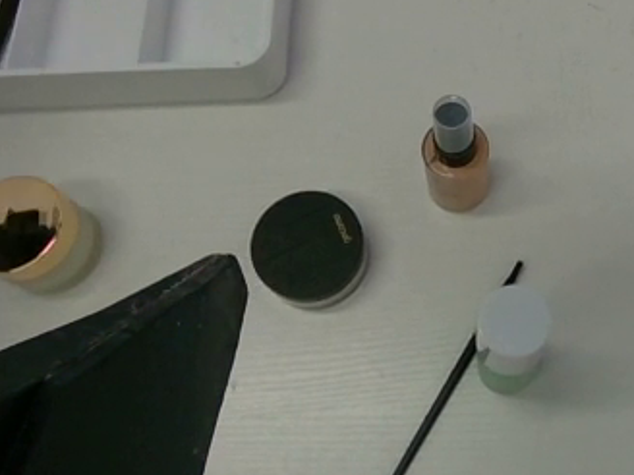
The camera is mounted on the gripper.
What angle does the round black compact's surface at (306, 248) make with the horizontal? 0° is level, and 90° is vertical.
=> 5 degrees
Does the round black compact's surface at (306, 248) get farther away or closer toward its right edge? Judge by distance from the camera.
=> closer
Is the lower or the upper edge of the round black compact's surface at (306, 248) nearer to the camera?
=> lower
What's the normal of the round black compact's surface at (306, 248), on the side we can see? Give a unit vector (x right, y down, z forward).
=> (-0.22, -0.22, -0.95)
